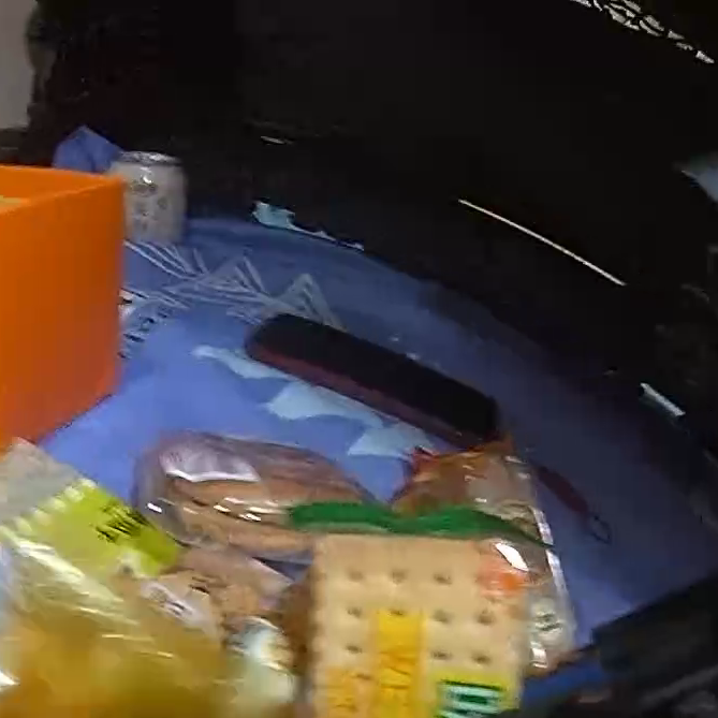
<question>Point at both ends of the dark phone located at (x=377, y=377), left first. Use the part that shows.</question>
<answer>(x=249, y=330) and (x=499, y=435)</answer>
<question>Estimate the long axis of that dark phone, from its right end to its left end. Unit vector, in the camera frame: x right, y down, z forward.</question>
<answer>x=-0.94, y=-0.33, z=0.08</answer>
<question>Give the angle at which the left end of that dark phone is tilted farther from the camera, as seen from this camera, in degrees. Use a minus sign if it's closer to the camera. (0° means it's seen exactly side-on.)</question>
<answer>3</answer>
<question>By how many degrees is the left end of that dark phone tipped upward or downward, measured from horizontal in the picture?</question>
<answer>23° upward</answer>
